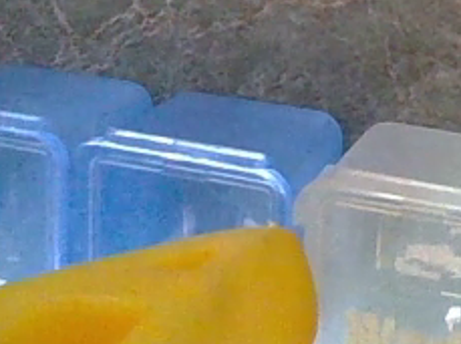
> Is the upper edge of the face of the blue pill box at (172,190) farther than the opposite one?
No.
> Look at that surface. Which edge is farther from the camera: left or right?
The left edge.
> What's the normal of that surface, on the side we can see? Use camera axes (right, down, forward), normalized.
(-0.43, 0.37, -0.82)
